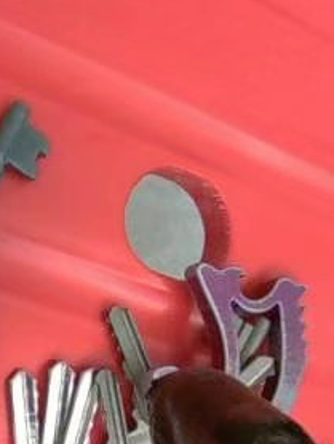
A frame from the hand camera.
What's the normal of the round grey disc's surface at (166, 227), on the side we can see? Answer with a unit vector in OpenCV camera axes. (0.56, -0.16, -0.81)
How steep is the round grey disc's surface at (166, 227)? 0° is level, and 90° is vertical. 4 deg
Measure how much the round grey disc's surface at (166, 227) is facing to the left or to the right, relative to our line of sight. to the right by 34 deg
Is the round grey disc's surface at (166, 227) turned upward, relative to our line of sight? yes
